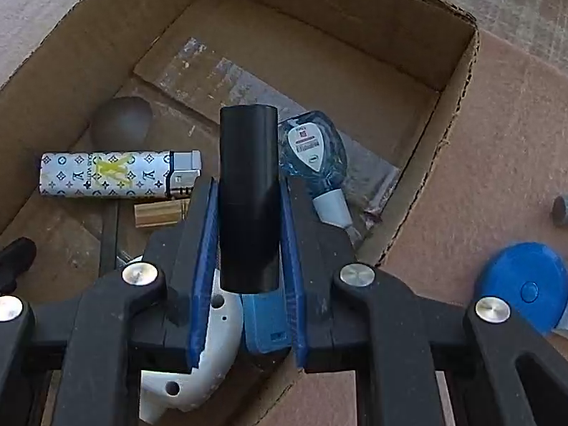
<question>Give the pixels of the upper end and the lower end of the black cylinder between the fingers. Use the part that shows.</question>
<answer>(249, 105) and (248, 293)</answer>
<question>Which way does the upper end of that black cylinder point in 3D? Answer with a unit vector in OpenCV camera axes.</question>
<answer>(0.00, -1.00, -0.09)</answer>
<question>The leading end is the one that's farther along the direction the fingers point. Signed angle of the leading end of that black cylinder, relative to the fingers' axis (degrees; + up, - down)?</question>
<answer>63</answer>
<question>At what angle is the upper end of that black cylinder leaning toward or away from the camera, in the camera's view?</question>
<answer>4 deg toward</answer>
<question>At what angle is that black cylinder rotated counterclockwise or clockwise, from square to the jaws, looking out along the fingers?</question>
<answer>0 deg</answer>
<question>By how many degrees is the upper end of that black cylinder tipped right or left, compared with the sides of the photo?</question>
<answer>1 deg right</answer>
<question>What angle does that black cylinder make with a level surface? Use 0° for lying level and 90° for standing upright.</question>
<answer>17 deg</answer>
